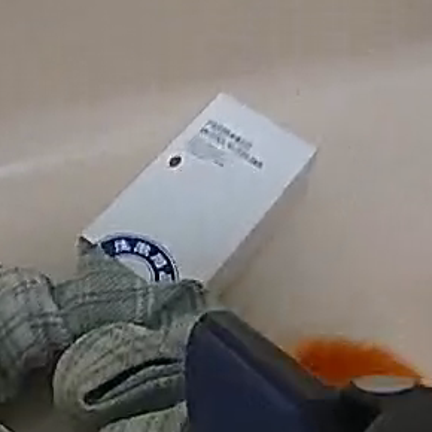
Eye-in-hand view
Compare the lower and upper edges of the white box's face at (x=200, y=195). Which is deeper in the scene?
the upper edge
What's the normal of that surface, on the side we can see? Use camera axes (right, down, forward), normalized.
(0.16, -0.56, -0.81)
